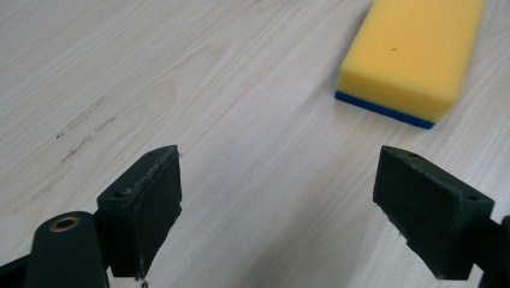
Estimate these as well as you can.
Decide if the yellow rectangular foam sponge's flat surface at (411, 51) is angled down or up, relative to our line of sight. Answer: up
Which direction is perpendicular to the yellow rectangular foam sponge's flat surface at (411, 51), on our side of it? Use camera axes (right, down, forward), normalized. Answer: x=-0.12, y=-0.42, z=-0.90
